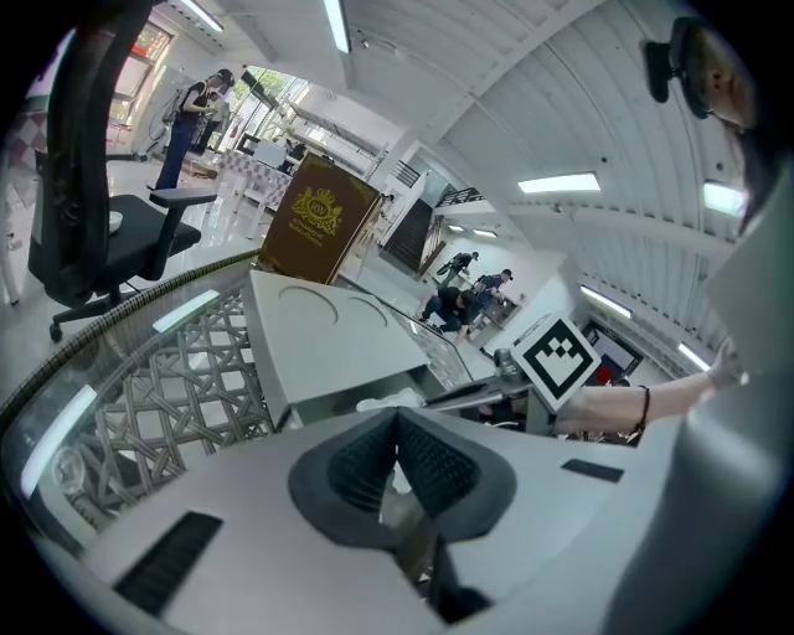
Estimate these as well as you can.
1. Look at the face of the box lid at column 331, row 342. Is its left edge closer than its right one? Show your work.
Normal (right, down, forward): (0.59, -0.73, -0.35)
Result: Yes.
